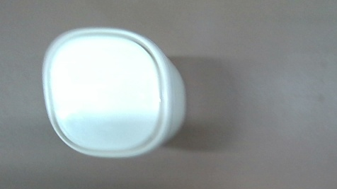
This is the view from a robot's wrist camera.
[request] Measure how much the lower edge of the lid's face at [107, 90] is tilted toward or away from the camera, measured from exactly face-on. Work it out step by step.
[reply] Normal (right, down, forward): (-0.20, 0.02, -0.98)
Result: 2 deg away
